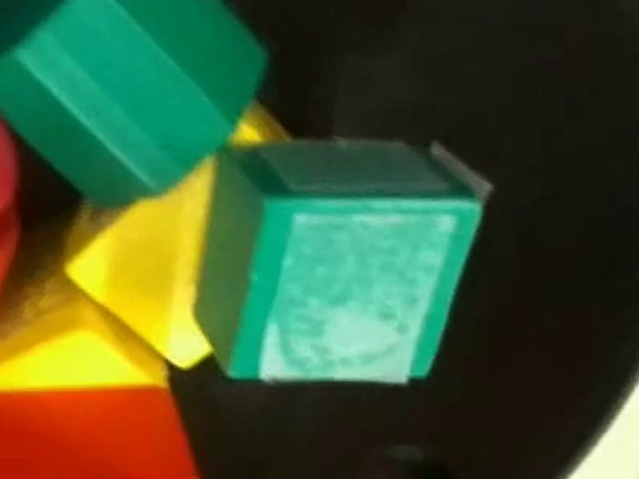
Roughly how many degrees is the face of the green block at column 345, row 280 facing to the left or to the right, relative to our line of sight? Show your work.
Normal (right, down, forward): (0.22, 0.44, -0.87)
Result: to the right by 16°
